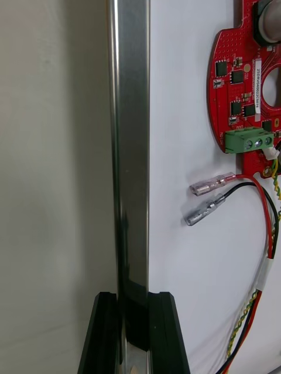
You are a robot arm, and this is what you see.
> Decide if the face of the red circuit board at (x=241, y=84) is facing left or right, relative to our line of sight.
Right.
